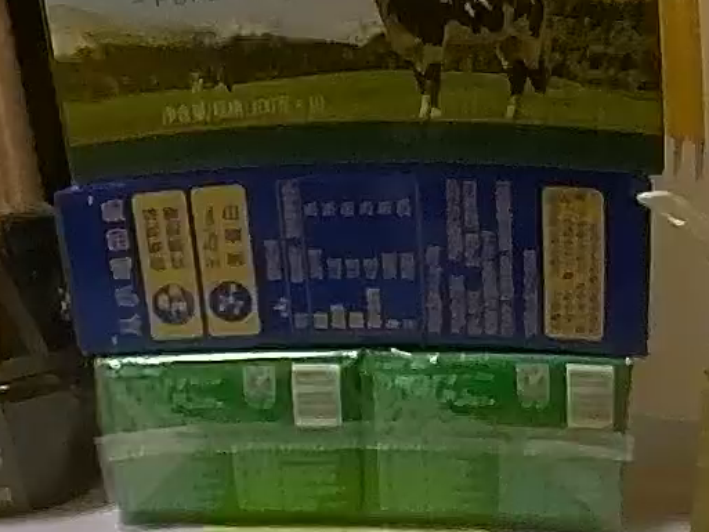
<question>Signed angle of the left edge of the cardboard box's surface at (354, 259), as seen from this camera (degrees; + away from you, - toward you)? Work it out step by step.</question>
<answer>Normal (right, down, forward): [-0.07, 0.17, -0.98]
Result: 4</answer>
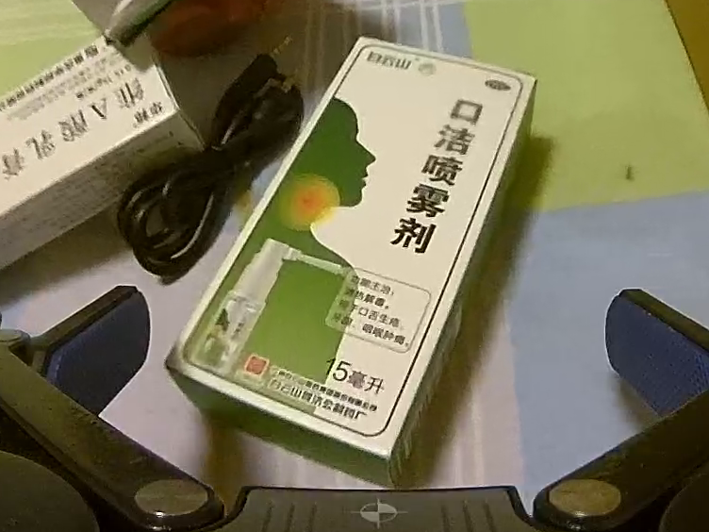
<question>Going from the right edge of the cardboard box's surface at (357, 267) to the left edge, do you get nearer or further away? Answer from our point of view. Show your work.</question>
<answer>Normal (right, down, forward): [-0.13, -0.45, -0.88]
Result: Further away</answer>
